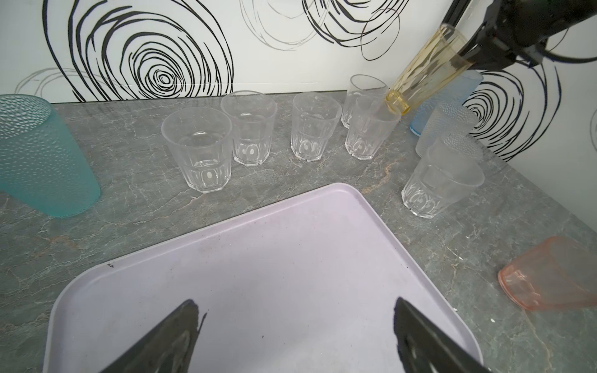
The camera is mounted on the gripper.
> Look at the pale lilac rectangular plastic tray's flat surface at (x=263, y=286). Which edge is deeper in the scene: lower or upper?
Upper.
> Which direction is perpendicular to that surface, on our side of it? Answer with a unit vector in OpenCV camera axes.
x=0.17, y=-0.65, z=-0.74
